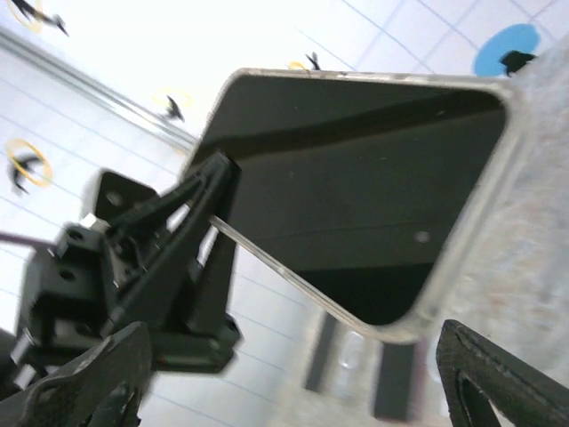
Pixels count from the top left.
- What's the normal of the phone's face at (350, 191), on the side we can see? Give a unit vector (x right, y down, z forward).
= (-0.69, -0.29, -0.66)
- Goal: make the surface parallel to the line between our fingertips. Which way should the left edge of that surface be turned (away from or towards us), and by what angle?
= turn it 42 deg towards us
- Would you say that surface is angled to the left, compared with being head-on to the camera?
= yes
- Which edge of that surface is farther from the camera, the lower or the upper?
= upper
